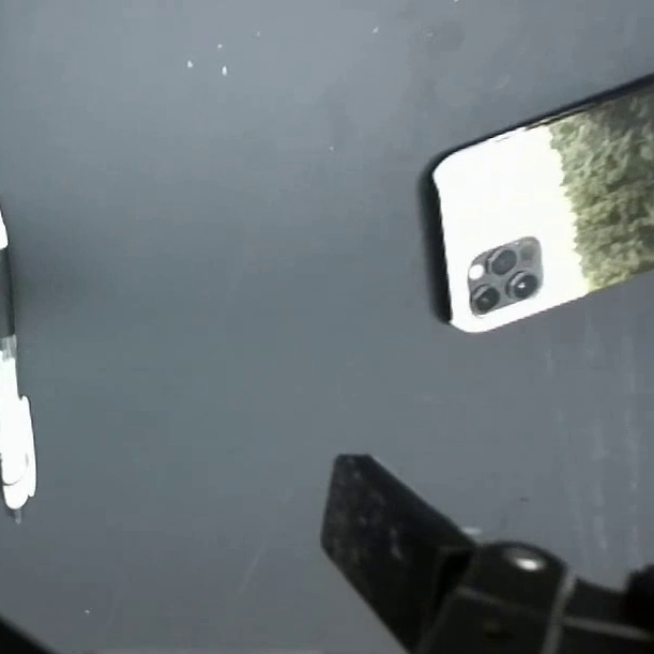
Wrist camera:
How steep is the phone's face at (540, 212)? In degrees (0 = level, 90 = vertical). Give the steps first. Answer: Normal (right, down, forward): x=0.45, y=0.31, z=-0.84
Up: x=0.47, y=0.32, z=-0.82
Result: 2 deg
